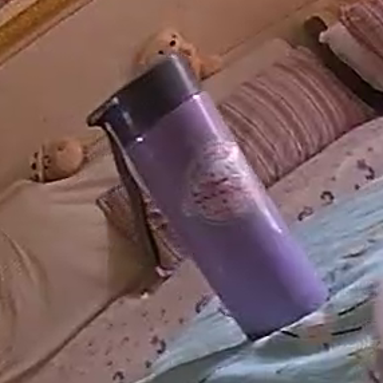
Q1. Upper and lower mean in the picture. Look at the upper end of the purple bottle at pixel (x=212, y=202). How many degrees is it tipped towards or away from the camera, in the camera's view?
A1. towards by 4°

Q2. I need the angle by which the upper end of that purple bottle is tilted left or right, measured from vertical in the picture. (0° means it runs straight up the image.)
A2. left by 32°

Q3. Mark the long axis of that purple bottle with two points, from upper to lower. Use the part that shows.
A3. (x=135, y=75) and (x=296, y=327)

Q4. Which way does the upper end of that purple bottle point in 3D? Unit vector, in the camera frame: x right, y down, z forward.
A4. x=-0.57, y=-0.82, z=-0.03

